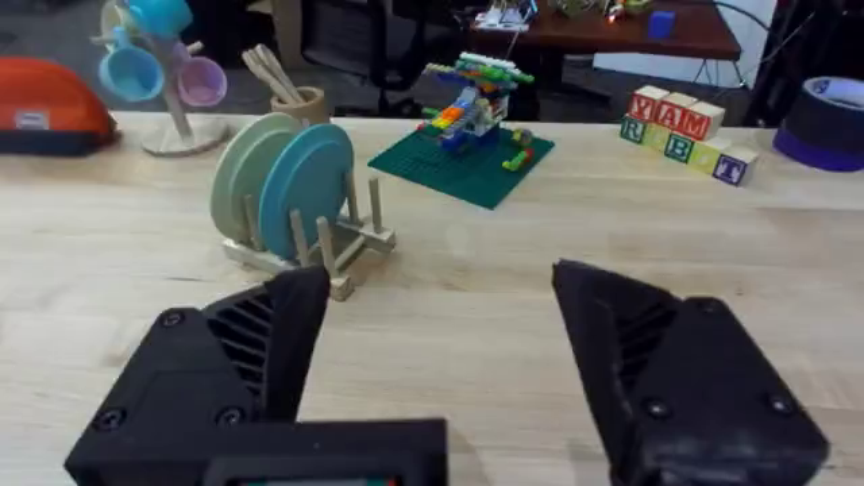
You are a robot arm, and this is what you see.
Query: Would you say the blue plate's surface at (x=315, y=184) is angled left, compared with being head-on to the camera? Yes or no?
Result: No.
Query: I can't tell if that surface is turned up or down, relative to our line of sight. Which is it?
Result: Down.
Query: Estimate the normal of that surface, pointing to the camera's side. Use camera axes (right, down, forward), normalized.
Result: [0.87, 0.39, -0.29]
